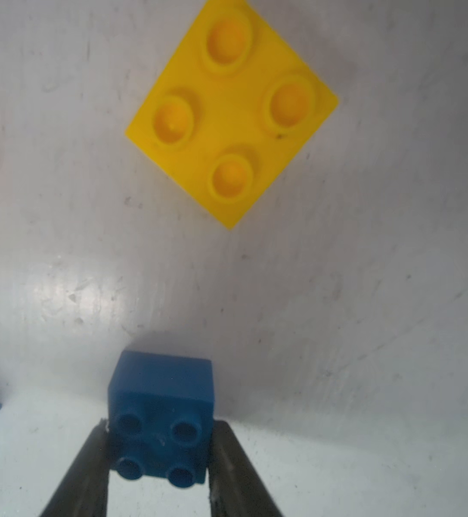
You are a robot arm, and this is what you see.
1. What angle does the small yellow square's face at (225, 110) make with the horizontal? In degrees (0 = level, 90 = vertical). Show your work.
Normal (right, down, forward): x=0.18, y=0.21, z=-0.96
Up: x=0.18, y=0.30, z=-0.94
Result: 5 degrees.
